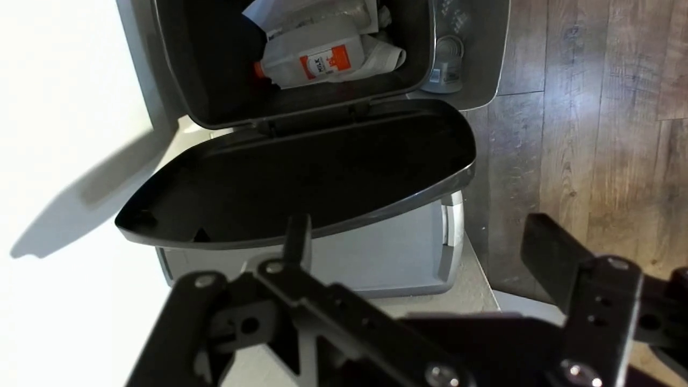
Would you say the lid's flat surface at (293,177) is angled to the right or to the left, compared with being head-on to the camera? left
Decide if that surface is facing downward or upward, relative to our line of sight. up
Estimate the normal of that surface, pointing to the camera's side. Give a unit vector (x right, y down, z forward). [-0.21, -0.87, -0.44]
